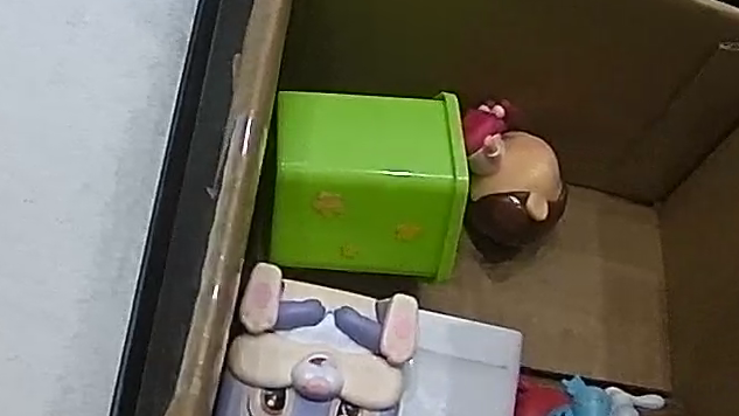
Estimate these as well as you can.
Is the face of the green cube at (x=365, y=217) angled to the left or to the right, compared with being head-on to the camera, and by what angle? right by 7 degrees
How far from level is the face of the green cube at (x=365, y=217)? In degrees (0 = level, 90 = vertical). 57 degrees
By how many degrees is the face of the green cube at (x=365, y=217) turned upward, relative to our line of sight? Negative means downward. -29
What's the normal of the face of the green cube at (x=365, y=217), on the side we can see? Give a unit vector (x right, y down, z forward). (0.11, 0.47, -0.88)
